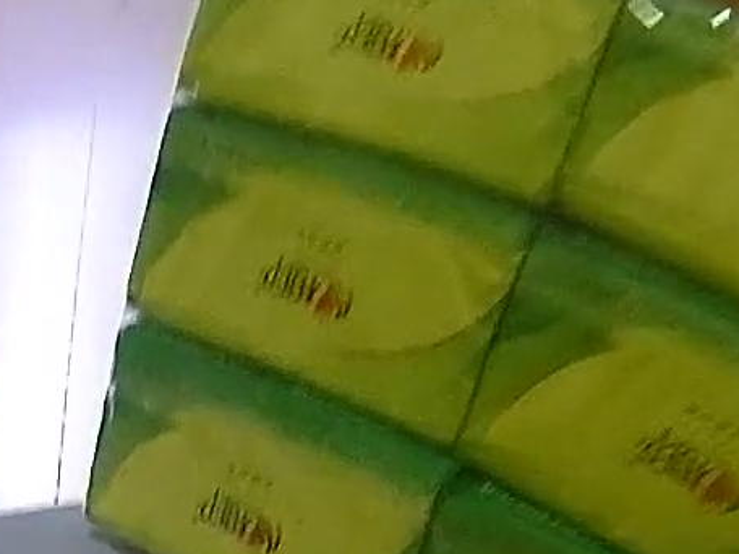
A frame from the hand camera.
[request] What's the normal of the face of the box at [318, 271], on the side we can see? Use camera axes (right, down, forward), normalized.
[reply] x=-0.45, y=-0.01, z=-0.89
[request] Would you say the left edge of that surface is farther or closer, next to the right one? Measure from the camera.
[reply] Farther
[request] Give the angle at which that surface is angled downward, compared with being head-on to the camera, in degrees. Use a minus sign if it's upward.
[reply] 0
